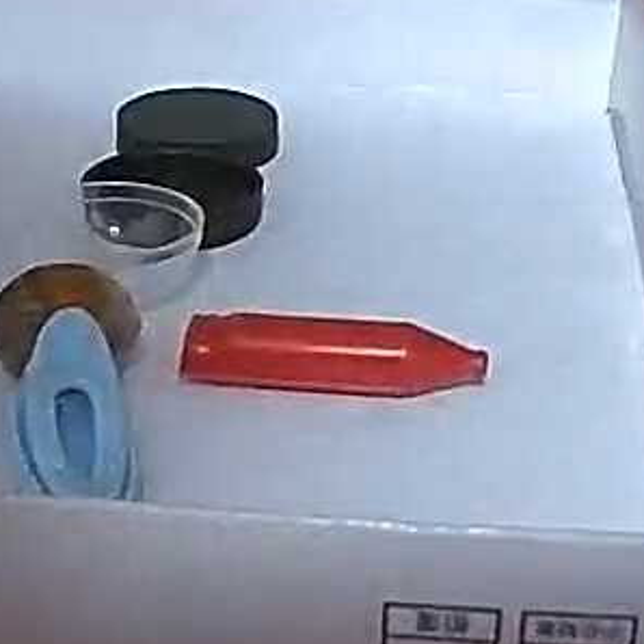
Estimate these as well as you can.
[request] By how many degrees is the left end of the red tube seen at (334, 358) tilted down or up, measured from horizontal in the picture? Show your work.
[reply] Ends: left (180, 347); right (487, 369)
Result: 4 degrees up
